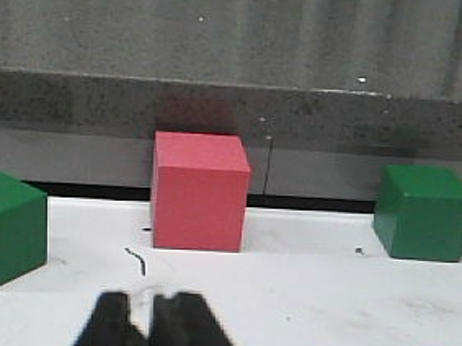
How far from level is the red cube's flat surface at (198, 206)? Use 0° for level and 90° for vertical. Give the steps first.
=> Normal (right, down, forward): (0.12, 0.44, -0.89)
Up: (0.12, -0.91, -0.39)
Result: 88°
